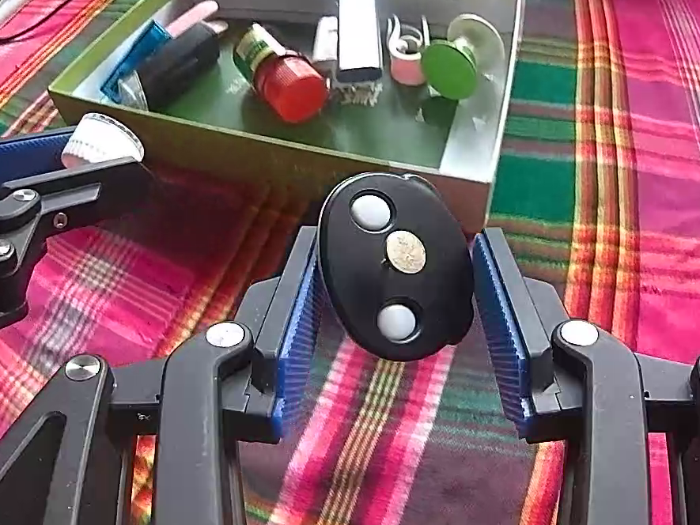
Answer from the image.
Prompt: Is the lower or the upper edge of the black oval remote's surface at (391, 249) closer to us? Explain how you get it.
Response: Normal (right, down, forward): [0.16, -0.30, -0.94]
Result: lower

